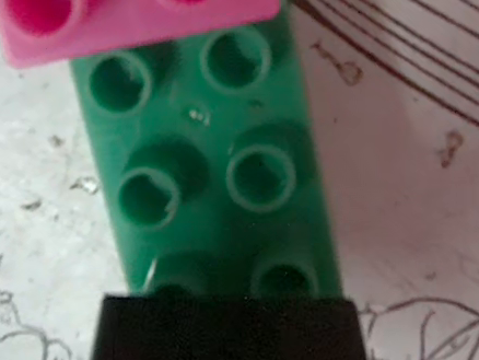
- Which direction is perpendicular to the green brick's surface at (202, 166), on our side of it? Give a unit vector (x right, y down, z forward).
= (-0.05, 0.44, -0.90)
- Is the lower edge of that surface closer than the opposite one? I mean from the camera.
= No
